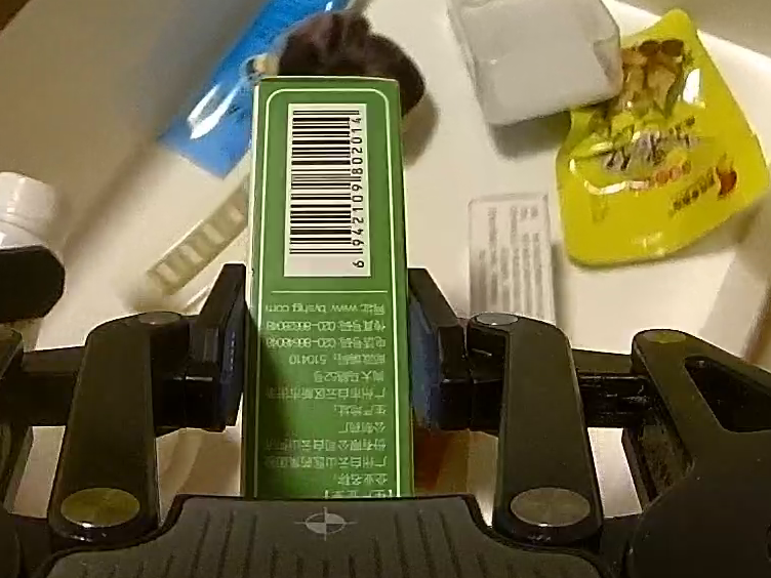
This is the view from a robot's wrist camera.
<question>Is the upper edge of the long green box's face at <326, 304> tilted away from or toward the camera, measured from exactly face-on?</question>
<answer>away</answer>
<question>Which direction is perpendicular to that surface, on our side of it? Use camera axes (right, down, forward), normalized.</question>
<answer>[0.03, -0.26, -0.96]</answer>
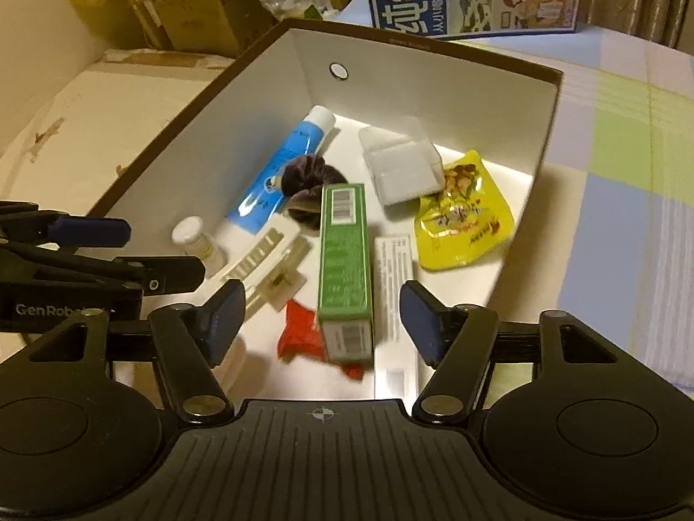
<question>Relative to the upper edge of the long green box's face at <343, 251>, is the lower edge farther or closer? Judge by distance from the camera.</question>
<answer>closer</answer>
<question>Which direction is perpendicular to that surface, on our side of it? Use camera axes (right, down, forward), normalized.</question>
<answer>[-0.09, -0.66, -0.74]</answer>
